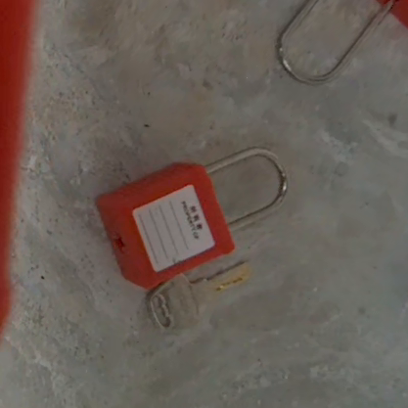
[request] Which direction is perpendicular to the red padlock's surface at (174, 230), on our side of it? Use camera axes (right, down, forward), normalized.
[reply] x=0.52, y=0.09, z=-0.85
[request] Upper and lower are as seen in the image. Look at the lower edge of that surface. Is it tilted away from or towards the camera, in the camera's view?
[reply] Away from the camera
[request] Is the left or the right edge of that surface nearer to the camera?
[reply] The left edge
